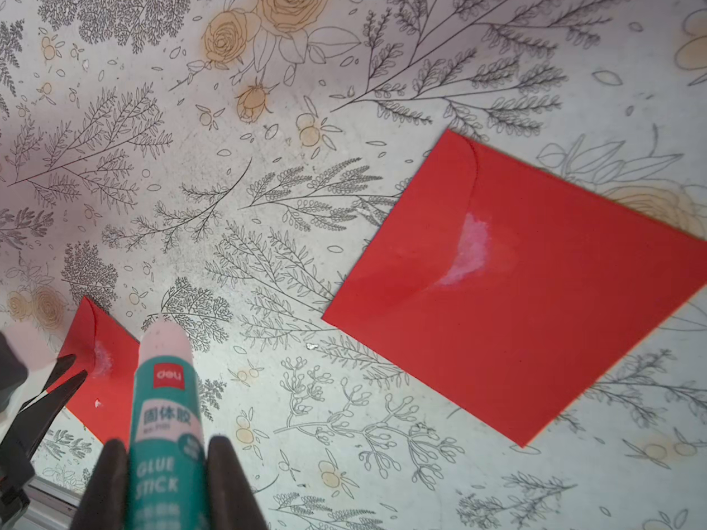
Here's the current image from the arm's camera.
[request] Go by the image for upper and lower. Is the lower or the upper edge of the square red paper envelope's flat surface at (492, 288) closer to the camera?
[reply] the upper edge
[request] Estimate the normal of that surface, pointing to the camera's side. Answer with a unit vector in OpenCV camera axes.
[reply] (-0.04, 0.25, -0.97)
